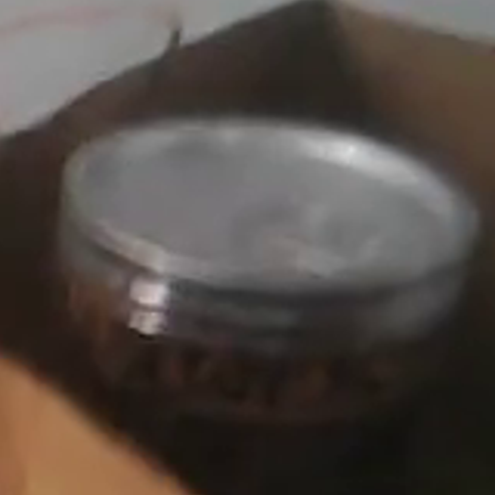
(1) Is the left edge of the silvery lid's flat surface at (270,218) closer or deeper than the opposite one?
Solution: closer
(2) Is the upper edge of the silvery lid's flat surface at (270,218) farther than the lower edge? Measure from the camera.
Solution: yep
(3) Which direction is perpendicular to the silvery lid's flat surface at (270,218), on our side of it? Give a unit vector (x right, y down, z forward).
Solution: x=0.17, y=-0.89, z=-0.42
